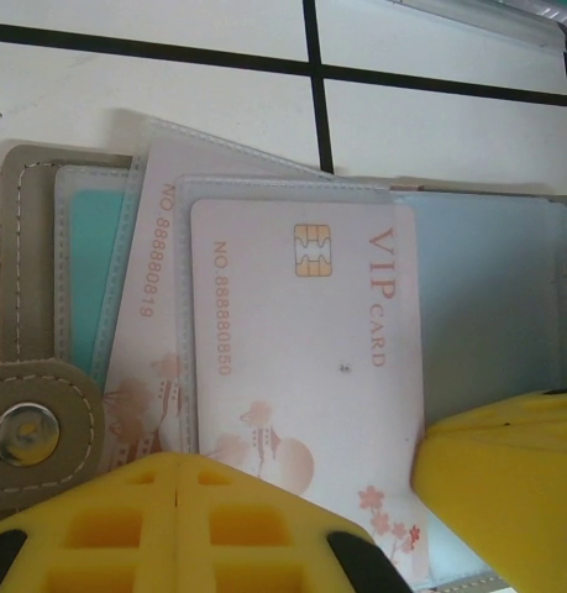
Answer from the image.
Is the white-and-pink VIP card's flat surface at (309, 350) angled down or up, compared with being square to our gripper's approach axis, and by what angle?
33° up
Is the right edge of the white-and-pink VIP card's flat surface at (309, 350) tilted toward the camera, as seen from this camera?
no
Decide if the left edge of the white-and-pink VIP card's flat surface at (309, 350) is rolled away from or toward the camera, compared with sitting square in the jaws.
toward
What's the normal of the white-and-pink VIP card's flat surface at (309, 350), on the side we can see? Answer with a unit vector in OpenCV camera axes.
[0.50, -0.12, -0.86]
